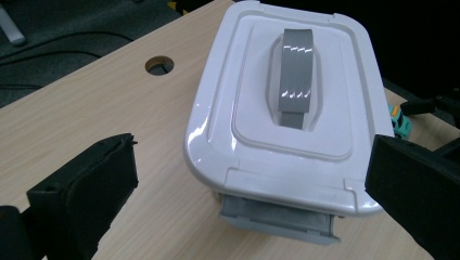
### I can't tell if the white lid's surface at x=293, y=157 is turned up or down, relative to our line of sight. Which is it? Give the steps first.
Normal (right, down, forward): [0.09, -0.53, -0.84]
Result: Up.

